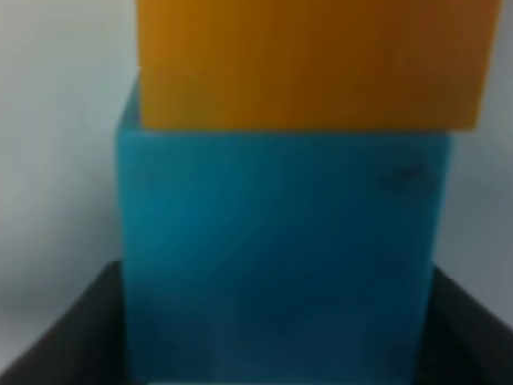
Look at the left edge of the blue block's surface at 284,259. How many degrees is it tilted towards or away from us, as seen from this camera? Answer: towards by 5 deg
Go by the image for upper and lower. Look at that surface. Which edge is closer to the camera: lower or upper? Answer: upper
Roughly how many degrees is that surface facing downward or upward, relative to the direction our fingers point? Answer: down by 1 deg
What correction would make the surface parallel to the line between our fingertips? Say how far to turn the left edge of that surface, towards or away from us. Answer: turn it towards us by 1 deg
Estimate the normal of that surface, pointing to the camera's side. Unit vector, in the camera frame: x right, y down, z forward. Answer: [0.04, 0.50, -0.87]
